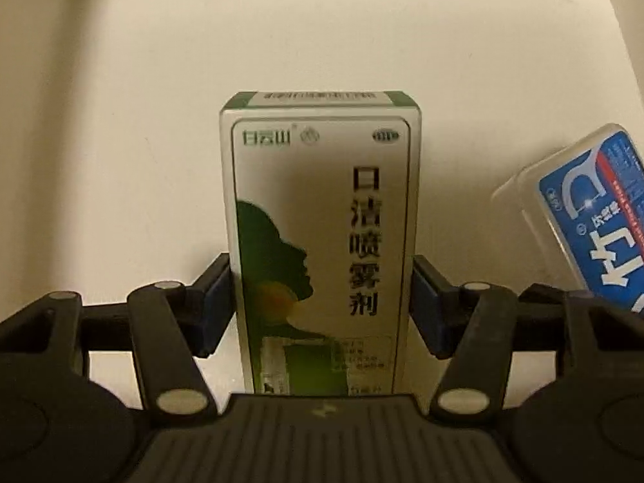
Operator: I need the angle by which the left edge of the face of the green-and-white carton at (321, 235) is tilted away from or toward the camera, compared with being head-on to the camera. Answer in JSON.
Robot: {"direction": "none", "degrees": 0}
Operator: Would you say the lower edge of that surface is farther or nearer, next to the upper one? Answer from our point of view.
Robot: Farther.
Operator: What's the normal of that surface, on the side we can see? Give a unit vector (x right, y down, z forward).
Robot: (0.01, 0.35, -0.94)
